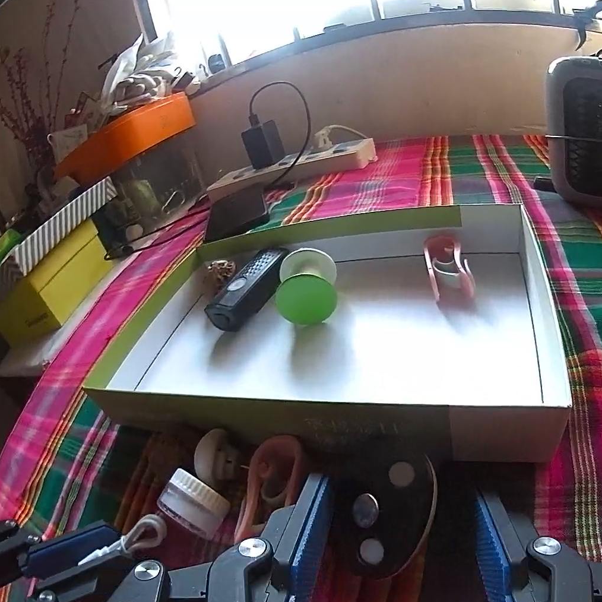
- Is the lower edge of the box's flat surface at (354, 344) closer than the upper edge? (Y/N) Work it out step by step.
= Normal (right, down, forward): x=-0.35, y=-0.77, z=-0.54
Result: Y
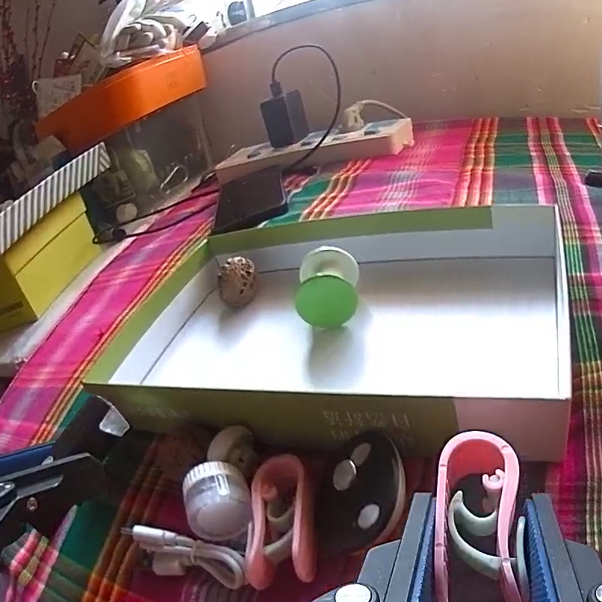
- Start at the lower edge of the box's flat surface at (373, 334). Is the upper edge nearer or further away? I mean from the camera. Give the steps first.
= Normal (right, down, forward): x=-0.33, y=-0.79, z=-0.52
Result: Further away.
